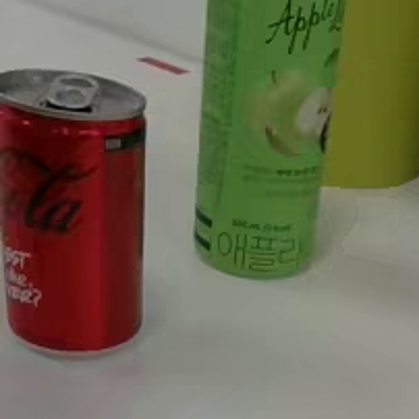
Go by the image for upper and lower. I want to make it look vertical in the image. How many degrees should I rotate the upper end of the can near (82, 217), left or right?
Turn it 1° left
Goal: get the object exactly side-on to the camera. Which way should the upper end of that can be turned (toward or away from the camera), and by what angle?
Turn it 26° away from the camera
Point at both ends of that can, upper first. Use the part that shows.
(86, 74) and (79, 353)
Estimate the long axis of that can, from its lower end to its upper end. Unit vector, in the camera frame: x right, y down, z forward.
[0.13, -0.90, -0.41]
